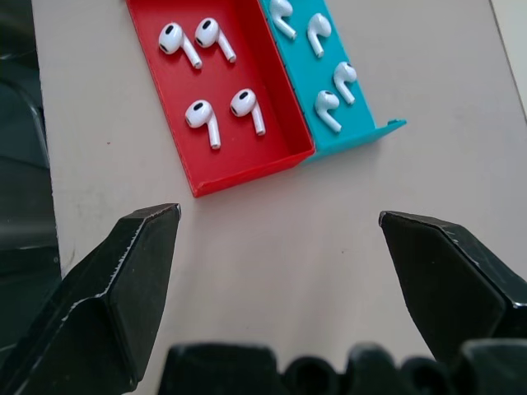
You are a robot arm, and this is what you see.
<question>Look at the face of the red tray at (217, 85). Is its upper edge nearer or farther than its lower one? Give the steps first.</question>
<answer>Normal (right, down, forward): [0.27, -0.19, -0.94]
Result: Farther.</answer>
